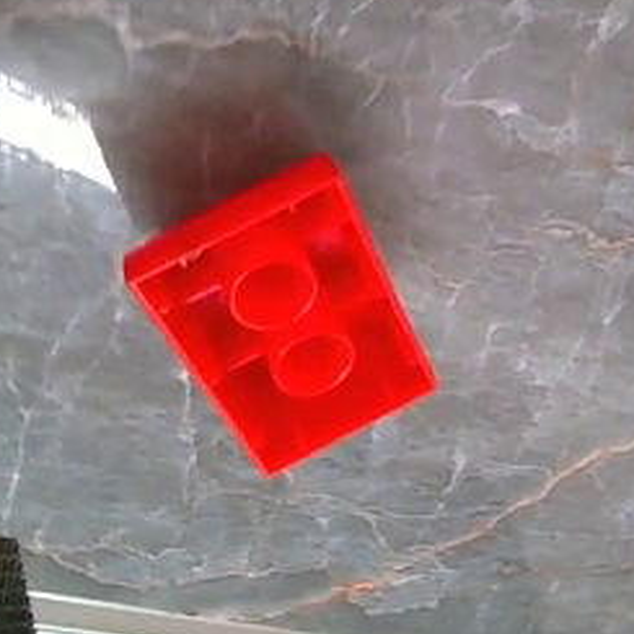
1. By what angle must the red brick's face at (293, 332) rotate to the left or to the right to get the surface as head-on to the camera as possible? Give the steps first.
Normal (right, down, forward): x=0.29, y=0.57, z=-0.77
Result: Turn it 19 degrees to the left
